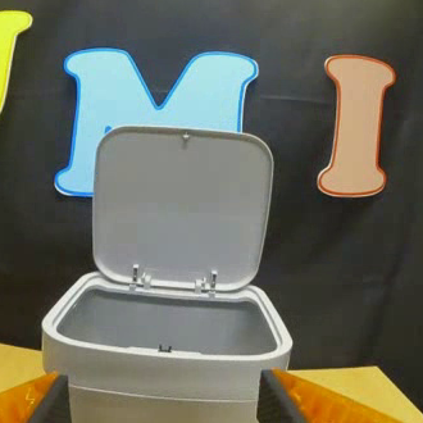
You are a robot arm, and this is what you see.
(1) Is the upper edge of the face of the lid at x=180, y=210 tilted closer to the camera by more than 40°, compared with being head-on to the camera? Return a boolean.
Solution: False
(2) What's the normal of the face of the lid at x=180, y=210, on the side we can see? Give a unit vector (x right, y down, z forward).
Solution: (0.07, 0.30, -0.95)
